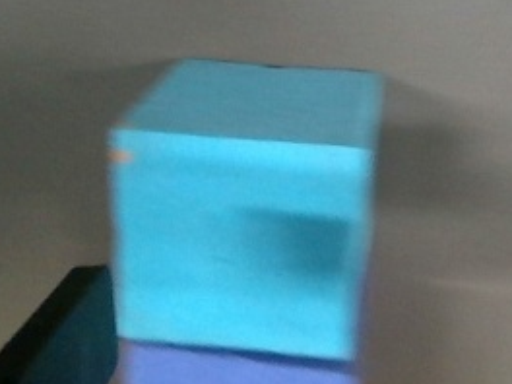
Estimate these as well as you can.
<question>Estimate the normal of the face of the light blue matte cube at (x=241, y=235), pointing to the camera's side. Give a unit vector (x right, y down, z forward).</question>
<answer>x=-0.20, y=0.41, z=-0.89</answer>
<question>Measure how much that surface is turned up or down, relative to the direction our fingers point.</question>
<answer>down by 3 degrees</answer>
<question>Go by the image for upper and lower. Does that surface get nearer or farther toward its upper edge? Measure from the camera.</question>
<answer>nearer</answer>
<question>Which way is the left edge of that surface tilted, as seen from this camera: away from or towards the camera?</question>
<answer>away</answer>
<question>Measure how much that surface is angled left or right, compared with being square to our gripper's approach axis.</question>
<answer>left by 3 degrees</answer>
